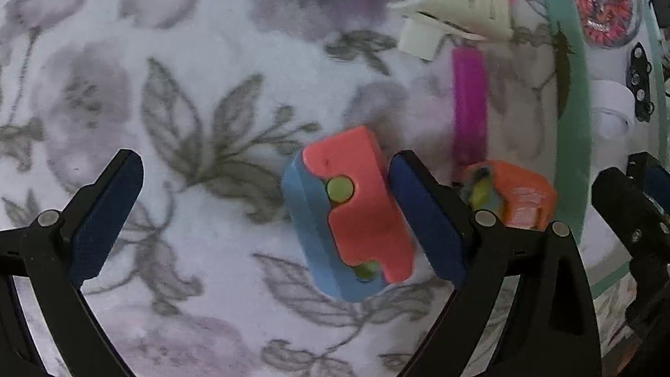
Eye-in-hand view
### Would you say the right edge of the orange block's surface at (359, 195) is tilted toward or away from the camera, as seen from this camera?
away

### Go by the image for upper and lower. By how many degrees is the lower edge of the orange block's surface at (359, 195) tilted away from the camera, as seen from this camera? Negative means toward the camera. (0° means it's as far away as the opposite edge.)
5

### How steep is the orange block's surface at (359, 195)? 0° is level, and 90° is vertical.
4 degrees

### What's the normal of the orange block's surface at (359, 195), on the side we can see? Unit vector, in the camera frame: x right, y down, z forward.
(0.16, 0.07, -0.99)

